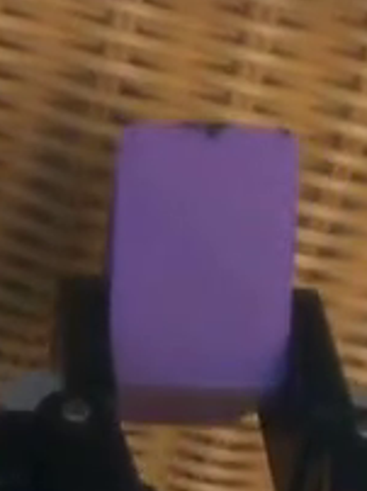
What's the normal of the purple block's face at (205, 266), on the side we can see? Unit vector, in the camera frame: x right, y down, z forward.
x=0.11, y=-0.23, z=-0.97
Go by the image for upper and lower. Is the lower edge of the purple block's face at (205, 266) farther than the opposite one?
no
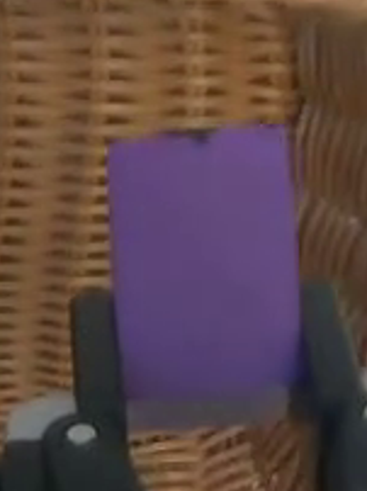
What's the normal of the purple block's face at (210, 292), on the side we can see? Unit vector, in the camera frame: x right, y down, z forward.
x=0.00, y=-0.28, z=-0.96
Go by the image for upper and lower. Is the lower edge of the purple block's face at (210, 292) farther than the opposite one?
no
